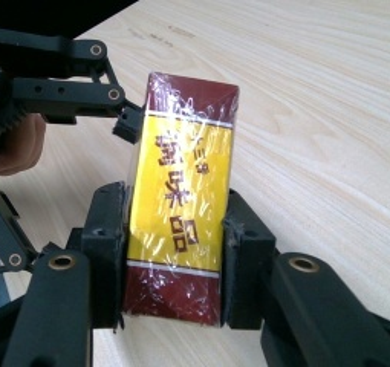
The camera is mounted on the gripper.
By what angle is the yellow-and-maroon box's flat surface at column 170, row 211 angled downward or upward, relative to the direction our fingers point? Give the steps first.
Normal (right, down, forward): [0.14, -0.19, -0.97]
Fingers: [-0.19, -0.31, 0.93]
Result: 29° upward
